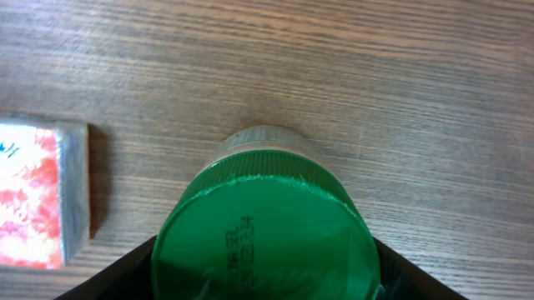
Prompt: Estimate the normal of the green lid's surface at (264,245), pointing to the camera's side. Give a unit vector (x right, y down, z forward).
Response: [0.01, 0.23, -0.97]

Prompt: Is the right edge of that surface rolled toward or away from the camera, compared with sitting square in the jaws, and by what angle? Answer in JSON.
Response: {"direction": "none", "degrees": 0}

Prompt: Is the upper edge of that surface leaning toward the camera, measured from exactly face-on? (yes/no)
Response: yes

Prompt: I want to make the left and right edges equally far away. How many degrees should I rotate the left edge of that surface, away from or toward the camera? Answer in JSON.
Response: {"turn": "none", "degrees": 0}

